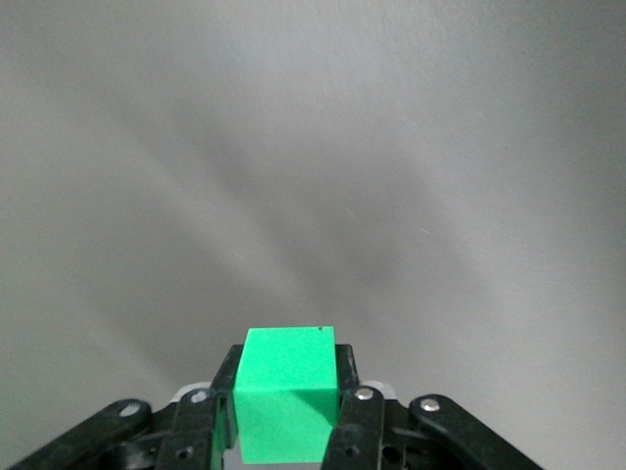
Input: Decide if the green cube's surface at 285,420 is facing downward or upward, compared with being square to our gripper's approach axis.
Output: Down.
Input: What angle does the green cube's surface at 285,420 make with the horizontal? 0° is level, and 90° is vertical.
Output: 8°.
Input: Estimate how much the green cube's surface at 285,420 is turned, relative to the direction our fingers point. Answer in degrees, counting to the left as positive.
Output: 0
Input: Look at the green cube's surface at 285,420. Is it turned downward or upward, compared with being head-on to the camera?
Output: Down.
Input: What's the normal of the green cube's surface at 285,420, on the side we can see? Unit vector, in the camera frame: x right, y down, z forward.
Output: x=0.00, y=0.29, z=-0.96
